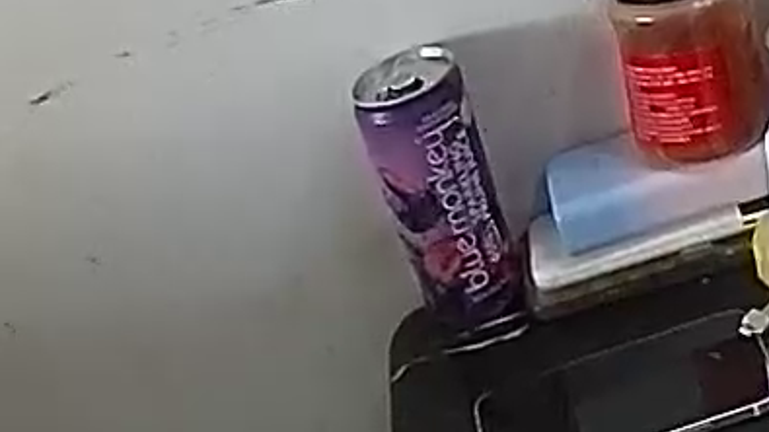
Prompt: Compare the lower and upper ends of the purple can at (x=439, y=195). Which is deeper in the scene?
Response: Lower

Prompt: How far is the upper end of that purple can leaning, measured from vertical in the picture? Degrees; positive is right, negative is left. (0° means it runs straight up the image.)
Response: -21

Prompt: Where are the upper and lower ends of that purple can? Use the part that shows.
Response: (x=388, y=55) and (x=495, y=334)

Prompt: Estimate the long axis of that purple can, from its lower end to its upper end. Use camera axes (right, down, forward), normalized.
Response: (-0.37, -0.80, -0.47)

